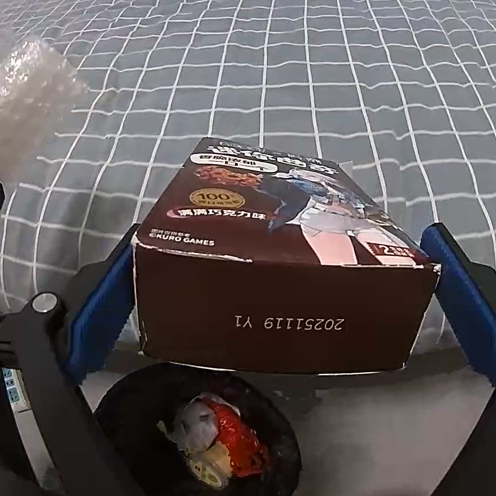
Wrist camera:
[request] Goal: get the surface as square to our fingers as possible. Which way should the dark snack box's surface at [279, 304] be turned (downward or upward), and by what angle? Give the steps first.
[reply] Normal (right, down, forward): [-0.02, 0.38, -0.92]
Fingers: [0.11, -0.55, 0.83]
Result: Turn it 11 deg down
